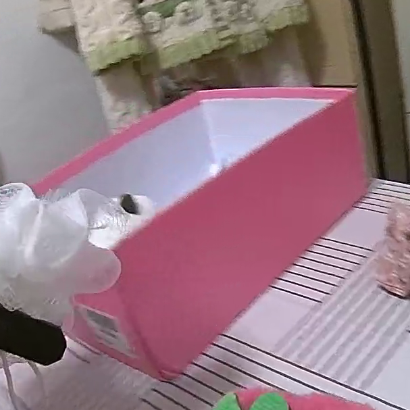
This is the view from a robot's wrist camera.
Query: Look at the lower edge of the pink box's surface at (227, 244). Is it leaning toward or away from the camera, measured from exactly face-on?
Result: away from the camera
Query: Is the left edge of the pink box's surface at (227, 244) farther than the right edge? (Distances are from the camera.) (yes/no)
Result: no
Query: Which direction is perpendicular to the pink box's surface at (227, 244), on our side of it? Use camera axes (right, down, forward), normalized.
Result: [0.70, 0.12, -0.71]
